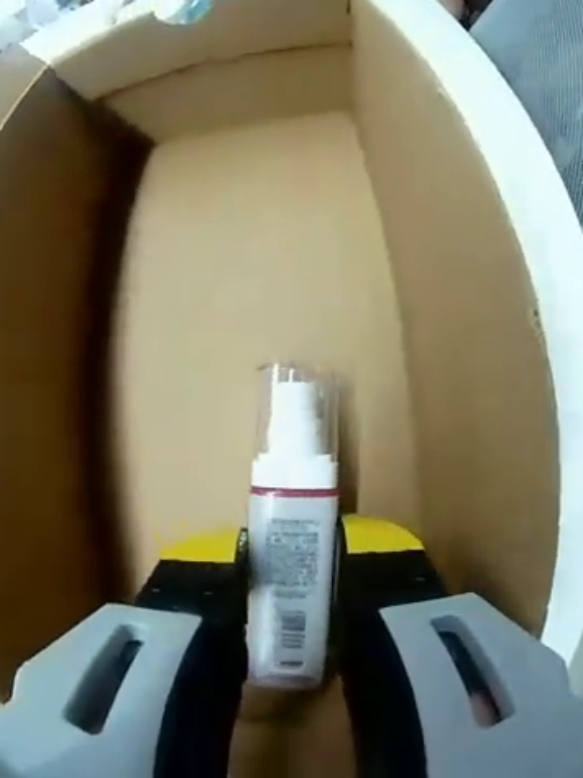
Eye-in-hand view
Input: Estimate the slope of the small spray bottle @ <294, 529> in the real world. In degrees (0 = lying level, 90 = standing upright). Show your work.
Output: Ends: lower <285, 688>; upper <300, 365>
Axis, upper to lower (right, down, forward): (-0.03, 0.98, -0.22)
Up: (-0.07, -0.11, -0.99)
Result: 6 degrees
